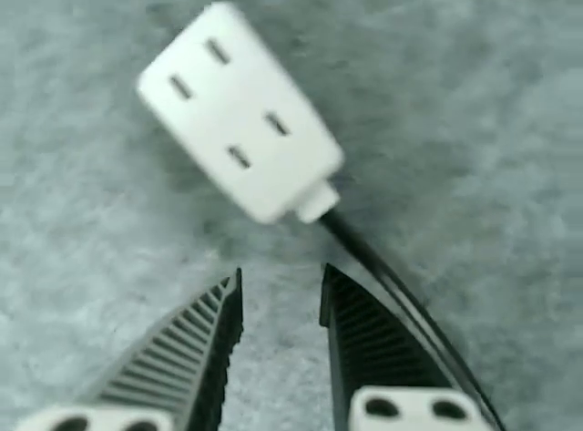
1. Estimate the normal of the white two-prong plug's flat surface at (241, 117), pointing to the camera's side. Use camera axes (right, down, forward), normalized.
[-0.06, 0.23, -0.97]
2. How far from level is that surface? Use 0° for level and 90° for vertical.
2 degrees
